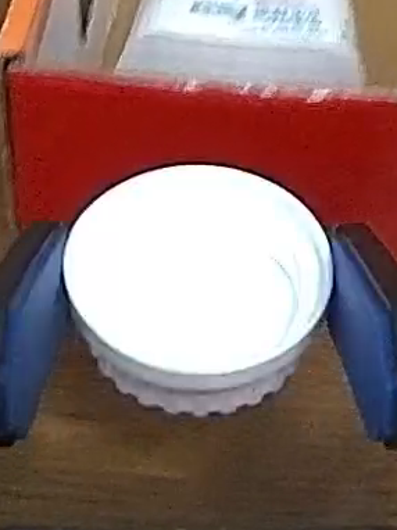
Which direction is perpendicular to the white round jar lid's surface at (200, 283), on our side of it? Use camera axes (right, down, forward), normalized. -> [0.07, -0.52, -0.85]
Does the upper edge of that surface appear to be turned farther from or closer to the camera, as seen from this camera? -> Farther from the camera
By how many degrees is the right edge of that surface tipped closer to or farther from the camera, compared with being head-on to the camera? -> 5 degrees farther from the camera
